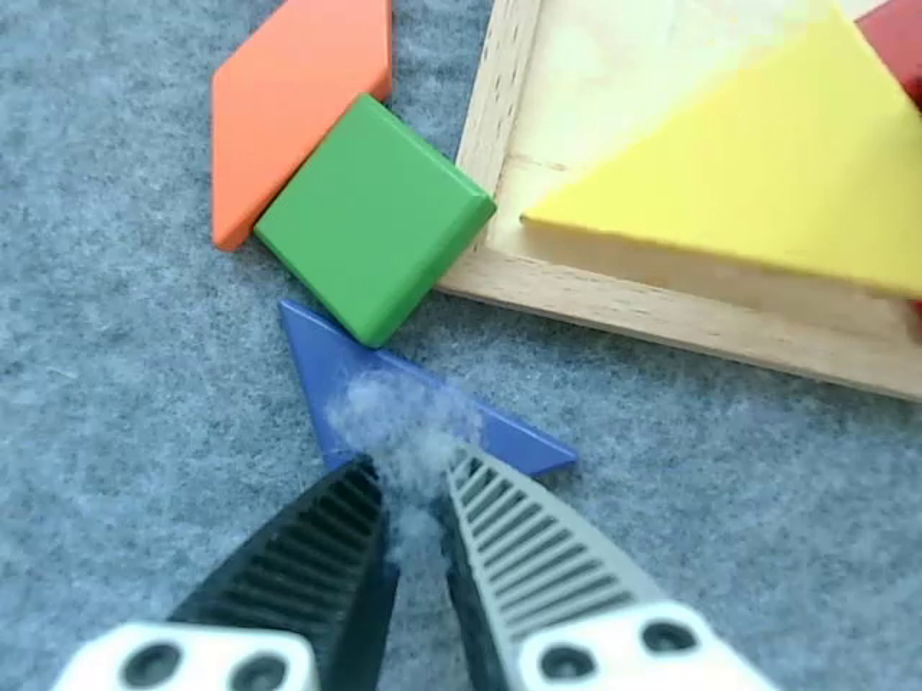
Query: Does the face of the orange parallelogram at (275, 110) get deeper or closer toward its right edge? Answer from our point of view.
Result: Closer.
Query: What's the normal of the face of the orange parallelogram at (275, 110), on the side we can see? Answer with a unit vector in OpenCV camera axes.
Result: (-0.10, -0.07, -0.99)
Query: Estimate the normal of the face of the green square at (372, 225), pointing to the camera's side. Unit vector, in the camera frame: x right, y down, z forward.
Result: (-0.29, -0.08, -0.95)
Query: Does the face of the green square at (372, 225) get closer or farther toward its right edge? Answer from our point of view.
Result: Closer.
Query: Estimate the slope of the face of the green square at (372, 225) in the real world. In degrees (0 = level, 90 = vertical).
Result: 15 degrees.
